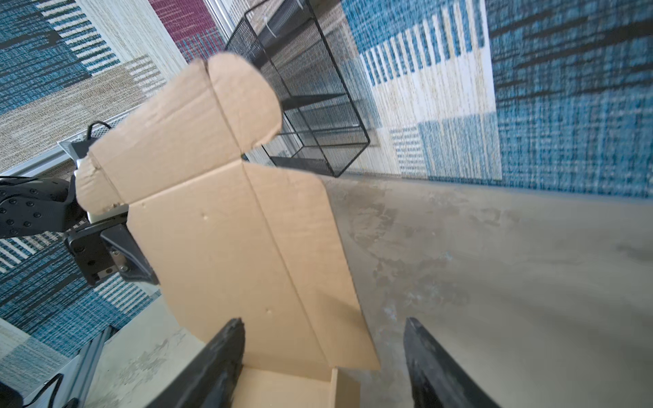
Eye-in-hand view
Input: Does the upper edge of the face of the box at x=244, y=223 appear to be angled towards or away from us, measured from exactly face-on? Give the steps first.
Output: Normal (right, down, forward): x=-0.39, y=0.41, z=-0.82
Result: Towards
